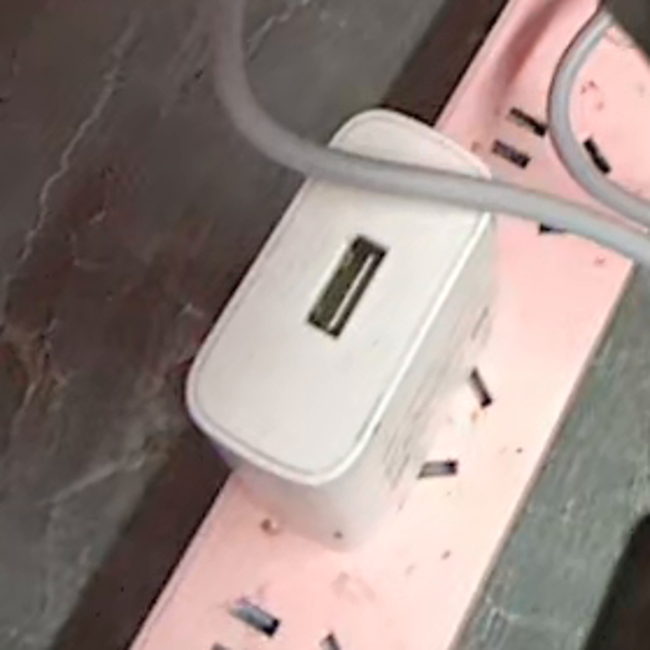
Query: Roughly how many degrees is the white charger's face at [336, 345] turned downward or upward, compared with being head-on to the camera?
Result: 14° up.
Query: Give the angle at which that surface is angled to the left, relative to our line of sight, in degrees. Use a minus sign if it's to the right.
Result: 6
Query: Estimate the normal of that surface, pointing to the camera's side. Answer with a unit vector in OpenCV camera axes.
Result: x=-0.10, y=-0.25, z=-0.96
